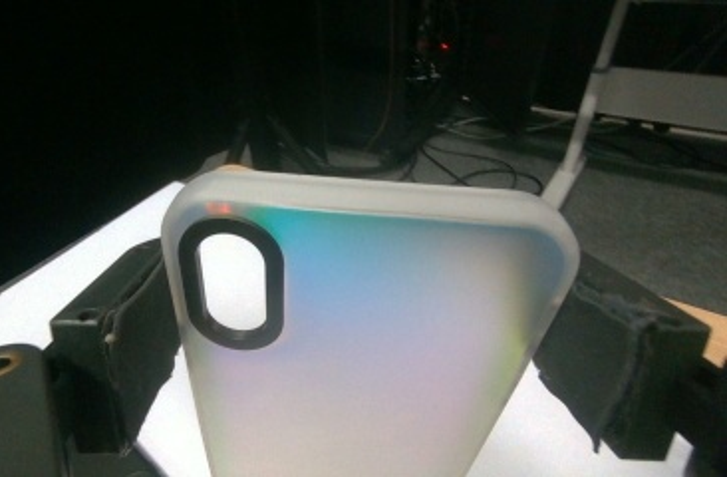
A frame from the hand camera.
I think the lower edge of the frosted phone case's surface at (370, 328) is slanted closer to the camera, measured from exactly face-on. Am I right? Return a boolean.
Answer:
false
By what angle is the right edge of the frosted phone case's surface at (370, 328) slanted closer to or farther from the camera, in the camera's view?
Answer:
5° farther
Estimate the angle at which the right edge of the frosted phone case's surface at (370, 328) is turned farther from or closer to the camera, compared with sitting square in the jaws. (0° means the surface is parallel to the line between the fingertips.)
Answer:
3° closer
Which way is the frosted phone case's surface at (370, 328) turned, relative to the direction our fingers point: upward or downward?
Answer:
down
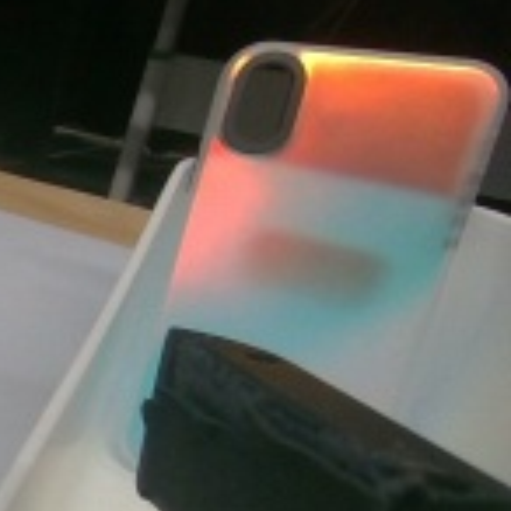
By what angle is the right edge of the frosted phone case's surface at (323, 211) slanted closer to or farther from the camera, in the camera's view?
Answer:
12° farther
